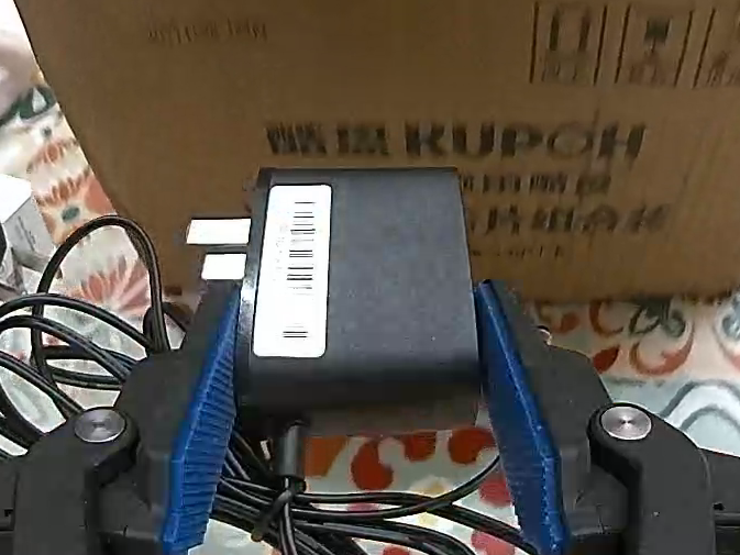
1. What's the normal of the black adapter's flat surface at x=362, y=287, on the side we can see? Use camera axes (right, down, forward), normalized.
x=0.00, y=-0.46, z=-0.89
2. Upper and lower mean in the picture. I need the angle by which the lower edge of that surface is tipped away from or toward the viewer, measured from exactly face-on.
toward by 27°
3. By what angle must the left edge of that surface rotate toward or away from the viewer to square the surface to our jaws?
turn it toward the viewer by 1°
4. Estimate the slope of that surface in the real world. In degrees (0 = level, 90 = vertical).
9°
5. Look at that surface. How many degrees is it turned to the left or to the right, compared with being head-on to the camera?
left by 1°
